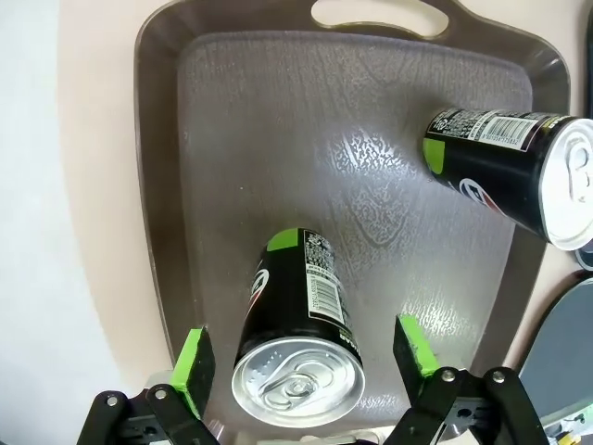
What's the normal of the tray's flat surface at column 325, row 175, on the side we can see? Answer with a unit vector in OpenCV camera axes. (0.02, 0.34, -0.94)
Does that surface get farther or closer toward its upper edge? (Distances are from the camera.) Closer
